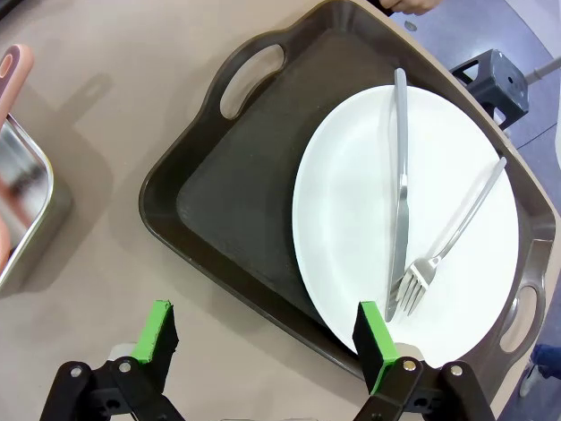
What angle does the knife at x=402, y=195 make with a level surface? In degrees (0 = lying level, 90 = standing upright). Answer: 3°
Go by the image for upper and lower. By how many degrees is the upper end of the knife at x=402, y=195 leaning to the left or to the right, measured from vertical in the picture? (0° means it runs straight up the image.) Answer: right by 2°
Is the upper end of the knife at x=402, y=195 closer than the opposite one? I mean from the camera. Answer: no
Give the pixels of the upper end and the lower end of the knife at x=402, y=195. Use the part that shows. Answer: x=399, y=68 and x=391, y=321
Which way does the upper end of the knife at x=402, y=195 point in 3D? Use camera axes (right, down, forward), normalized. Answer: (0.09, -0.99, 0.12)
